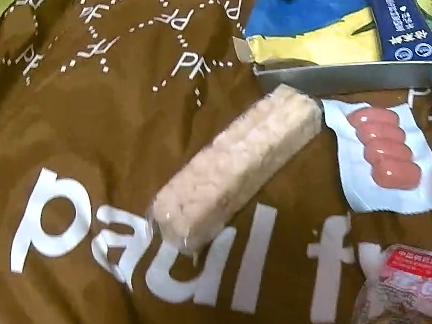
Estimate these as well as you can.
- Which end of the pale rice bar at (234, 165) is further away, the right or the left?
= the right end
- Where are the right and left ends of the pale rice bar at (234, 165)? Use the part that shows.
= (312, 96) and (163, 240)
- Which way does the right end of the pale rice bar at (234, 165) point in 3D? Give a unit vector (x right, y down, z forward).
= x=0.67, y=-0.62, z=0.41
